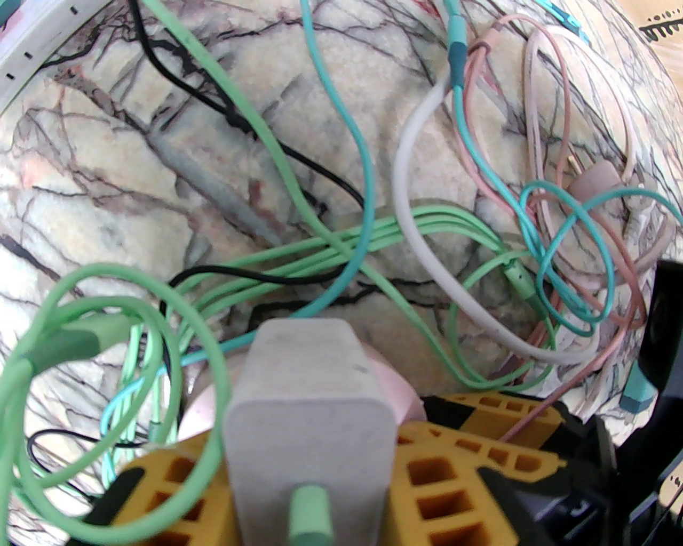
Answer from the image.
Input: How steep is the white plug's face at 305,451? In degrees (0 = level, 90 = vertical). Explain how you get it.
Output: Normal (right, down, forward): x=0.11, y=0.12, z=-0.99
Up: x=0.23, y=0.13, z=-0.96
Result: 7 deg
